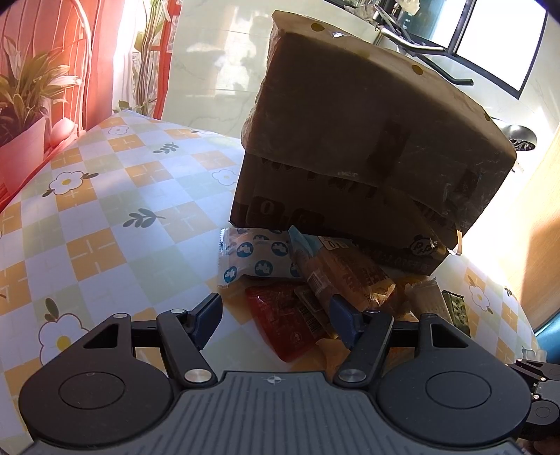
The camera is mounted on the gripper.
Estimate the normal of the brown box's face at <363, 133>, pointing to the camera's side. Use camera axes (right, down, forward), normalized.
[-0.06, 0.65, -0.75]
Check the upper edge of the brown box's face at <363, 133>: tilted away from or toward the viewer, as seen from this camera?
toward the viewer
